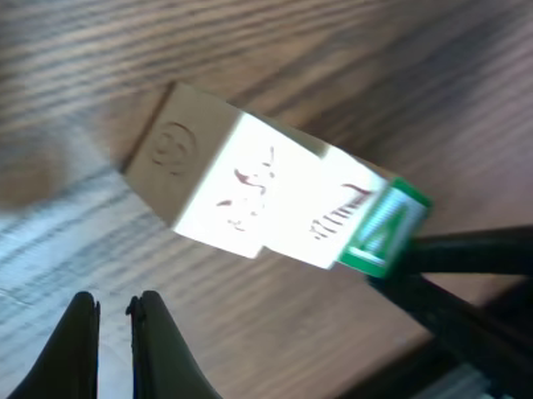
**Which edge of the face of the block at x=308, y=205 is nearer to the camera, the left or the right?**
Left.

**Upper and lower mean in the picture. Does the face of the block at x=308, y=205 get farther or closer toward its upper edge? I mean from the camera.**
Closer.

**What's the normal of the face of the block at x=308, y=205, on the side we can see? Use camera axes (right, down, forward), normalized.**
(0.63, 0.46, -0.62)

